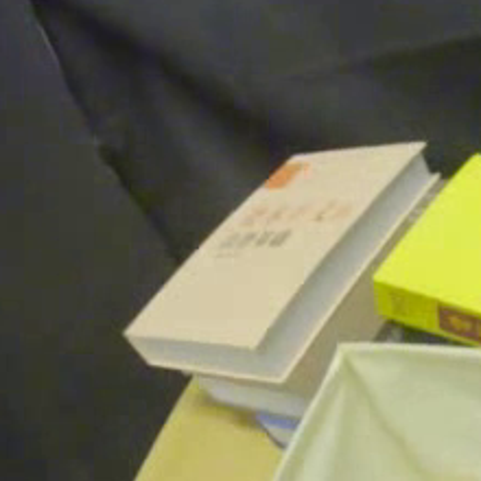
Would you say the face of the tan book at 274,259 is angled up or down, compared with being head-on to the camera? up
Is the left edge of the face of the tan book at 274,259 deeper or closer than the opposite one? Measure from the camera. deeper
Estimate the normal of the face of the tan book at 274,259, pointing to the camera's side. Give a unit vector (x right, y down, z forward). [-0.48, -0.77, -0.41]
